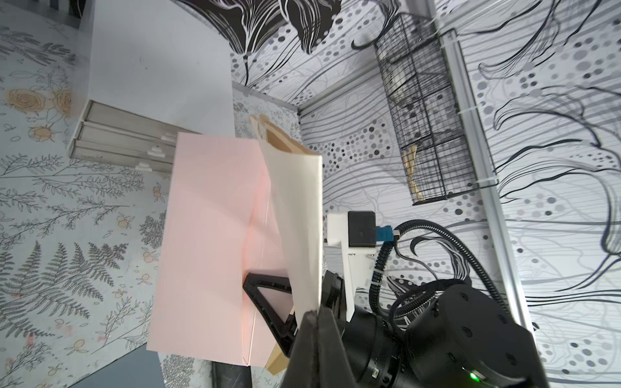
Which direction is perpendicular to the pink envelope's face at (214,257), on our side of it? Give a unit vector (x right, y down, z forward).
[-0.04, -0.08, -1.00]

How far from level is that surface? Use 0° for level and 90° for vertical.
56°.

